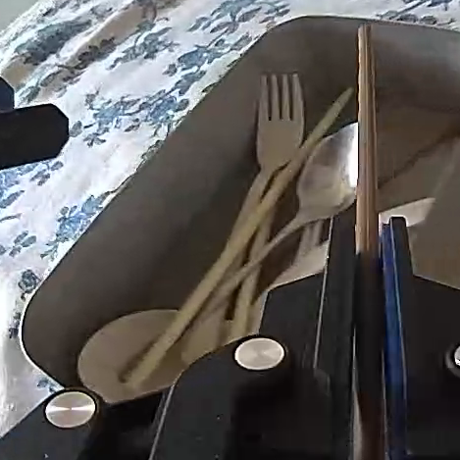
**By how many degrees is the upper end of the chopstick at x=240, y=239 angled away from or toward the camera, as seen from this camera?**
away from the camera by 31°

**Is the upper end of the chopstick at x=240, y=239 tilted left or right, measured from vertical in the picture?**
right

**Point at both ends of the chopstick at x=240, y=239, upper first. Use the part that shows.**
x=350, y=88 and x=132, y=388

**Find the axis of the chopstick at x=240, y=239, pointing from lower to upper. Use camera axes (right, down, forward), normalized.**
[0.53, -0.71, 0.46]

